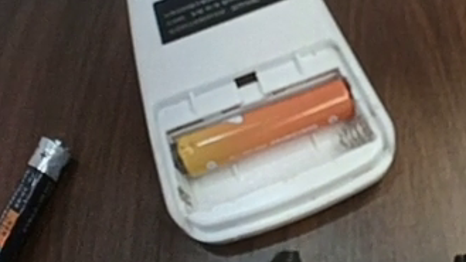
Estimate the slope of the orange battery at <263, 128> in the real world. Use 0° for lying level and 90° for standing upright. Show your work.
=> Ends: left <175, 161>; right <350, 93>
Axis, right to left (right, down, forward): (-0.93, 0.36, -0.02)
Up: (-0.24, -0.45, -0.86)
Result: 4°.
